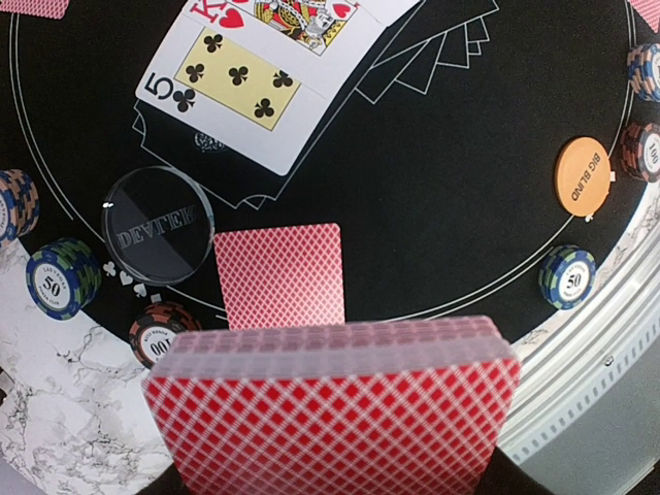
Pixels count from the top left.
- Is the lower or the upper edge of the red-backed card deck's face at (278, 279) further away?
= lower
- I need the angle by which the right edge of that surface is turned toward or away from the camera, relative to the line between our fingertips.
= away by 6 deg
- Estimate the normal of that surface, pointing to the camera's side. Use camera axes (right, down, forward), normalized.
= (0.08, 0.30, -0.95)
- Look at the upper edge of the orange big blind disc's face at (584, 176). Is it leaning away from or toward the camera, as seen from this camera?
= toward
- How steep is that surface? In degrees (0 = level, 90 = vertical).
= 2 deg
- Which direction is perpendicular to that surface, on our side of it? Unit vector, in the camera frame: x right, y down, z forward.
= (0.05, 0.28, -0.96)
